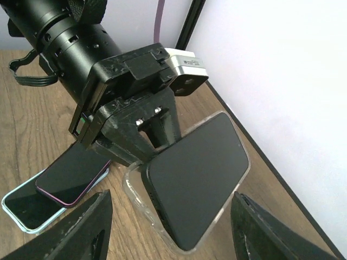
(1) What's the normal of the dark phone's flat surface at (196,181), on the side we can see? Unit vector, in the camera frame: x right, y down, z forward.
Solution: [0.71, -0.28, -0.64]
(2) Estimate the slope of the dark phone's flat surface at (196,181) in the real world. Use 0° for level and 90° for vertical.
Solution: 30 degrees
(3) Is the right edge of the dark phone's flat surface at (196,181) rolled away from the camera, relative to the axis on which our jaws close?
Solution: yes
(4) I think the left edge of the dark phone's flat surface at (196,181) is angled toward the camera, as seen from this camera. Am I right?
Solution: yes
